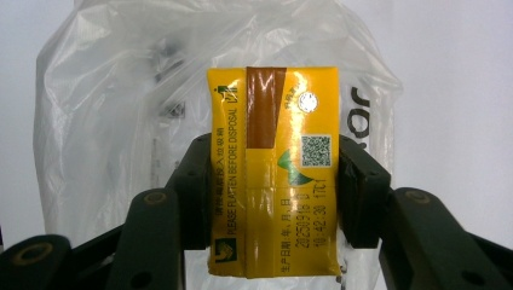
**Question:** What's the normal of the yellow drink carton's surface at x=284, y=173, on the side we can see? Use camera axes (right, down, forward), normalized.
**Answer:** (0.09, -0.03, -1.00)

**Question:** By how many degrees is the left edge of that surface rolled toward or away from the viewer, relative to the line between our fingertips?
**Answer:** 5° toward

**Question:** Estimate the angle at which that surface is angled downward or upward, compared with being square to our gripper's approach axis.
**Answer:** 20° up

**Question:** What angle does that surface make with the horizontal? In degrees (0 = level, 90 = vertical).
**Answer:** 6°

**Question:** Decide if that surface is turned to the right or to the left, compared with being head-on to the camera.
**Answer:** right

